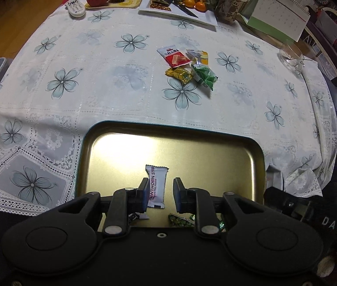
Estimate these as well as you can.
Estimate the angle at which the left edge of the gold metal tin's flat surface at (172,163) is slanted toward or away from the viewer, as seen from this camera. toward by 13 degrees
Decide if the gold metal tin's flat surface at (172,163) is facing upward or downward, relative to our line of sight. up
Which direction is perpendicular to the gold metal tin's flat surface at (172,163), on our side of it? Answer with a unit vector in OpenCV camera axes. (0.19, -0.27, -0.94)
